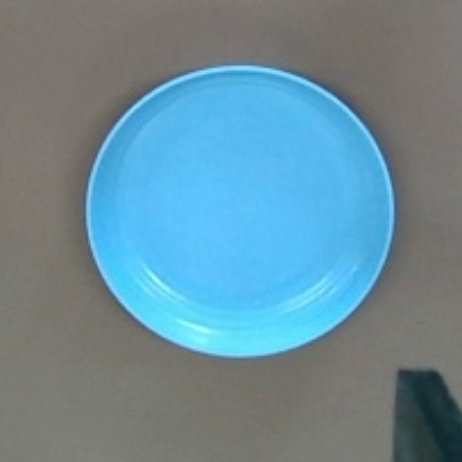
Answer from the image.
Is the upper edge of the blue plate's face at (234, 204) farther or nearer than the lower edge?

Nearer

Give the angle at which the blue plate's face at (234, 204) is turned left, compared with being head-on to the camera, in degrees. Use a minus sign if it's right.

1

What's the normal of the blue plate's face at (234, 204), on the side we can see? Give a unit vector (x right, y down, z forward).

x=-0.02, y=0.34, z=-0.94

